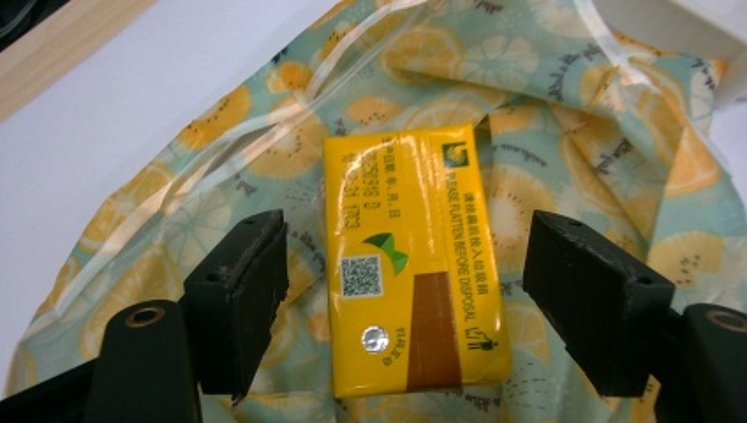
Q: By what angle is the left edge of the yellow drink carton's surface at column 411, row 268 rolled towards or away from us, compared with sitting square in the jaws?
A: Away by 3°
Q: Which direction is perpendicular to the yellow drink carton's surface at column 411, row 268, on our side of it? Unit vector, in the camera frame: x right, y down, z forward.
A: (-0.05, -0.26, -0.96)
